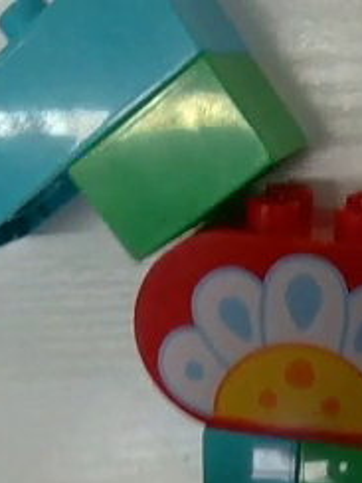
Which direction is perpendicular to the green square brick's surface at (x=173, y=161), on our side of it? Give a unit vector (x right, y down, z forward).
x=-0.29, y=0.19, z=-0.94
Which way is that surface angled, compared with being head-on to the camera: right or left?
left
